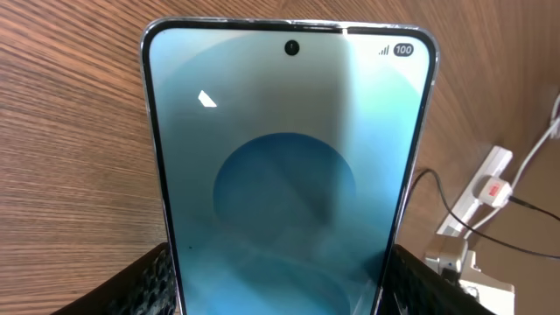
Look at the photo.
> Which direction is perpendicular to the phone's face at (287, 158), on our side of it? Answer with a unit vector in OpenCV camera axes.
[0.01, 0.36, -0.93]
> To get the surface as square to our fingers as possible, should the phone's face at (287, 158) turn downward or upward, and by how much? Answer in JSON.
{"turn": "down", "degrees": 5}
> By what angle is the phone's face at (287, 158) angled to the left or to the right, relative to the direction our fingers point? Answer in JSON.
{"direction": "right", "degrees": 1}
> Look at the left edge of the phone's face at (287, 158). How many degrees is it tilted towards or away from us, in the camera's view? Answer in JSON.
{"direction": "towards", "degrees": 2}
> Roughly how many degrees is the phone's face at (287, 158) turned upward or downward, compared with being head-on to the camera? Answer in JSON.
{"direction": "down", "degrees": 21}
